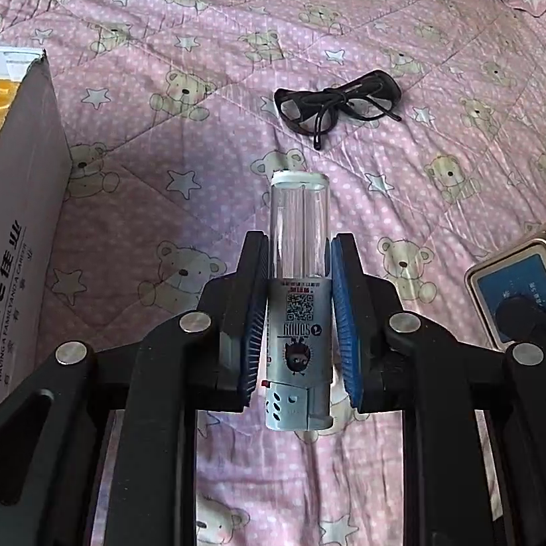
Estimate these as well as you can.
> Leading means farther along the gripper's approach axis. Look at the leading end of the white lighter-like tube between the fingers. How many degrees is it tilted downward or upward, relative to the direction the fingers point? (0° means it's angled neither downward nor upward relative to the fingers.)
45 degrees up.
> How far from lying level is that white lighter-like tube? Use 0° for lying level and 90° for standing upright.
11 degrees.
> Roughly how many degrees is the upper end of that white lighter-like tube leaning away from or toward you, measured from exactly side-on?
7 degrees away.
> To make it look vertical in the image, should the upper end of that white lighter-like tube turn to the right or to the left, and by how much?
0 degrees.
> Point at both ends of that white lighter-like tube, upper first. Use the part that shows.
(298, 171) and (298, 430)
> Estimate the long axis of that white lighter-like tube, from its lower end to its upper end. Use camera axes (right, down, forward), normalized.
x=0.02, y=-0.98, z=0.18
